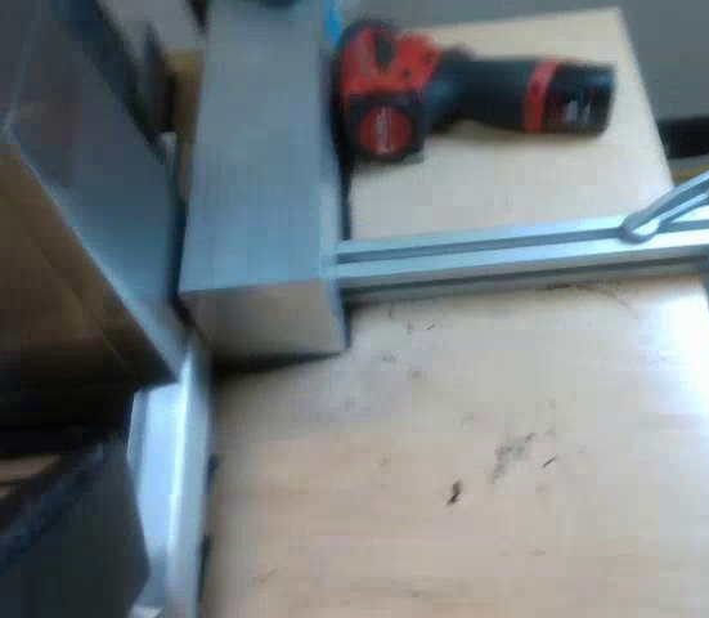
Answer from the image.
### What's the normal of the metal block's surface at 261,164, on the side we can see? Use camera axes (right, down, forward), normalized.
x=-0.15, y=-0.57, z=-0.81

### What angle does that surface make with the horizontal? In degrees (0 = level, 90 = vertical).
1 deg

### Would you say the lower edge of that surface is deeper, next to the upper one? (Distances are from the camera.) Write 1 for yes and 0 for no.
0

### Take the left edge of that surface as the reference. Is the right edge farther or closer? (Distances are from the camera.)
Closer

